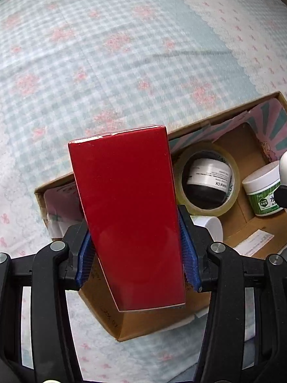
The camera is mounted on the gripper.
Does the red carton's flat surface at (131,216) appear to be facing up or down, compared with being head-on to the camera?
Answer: down
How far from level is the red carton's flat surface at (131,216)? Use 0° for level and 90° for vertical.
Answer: 16 degrees
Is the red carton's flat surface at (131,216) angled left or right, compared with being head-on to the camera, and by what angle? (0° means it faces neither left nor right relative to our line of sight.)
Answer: 0 degrees
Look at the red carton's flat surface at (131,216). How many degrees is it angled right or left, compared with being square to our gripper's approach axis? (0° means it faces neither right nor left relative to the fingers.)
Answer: right by 1 degree
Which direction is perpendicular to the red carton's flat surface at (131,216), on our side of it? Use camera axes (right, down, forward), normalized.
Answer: x=0.06, y=0.25, z=-0.97
